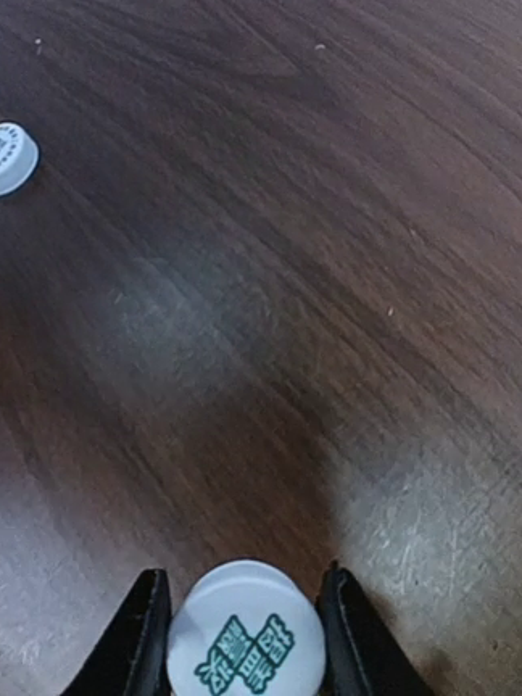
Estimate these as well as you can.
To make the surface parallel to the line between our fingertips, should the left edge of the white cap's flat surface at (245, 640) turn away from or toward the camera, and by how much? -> Turn it 3° away from the camera.
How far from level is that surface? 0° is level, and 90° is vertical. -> 17°.
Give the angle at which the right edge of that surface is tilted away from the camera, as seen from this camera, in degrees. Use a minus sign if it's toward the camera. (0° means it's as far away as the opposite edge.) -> 3
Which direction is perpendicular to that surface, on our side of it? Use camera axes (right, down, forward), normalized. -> x=0.07, y=-0.49, z=-0.87
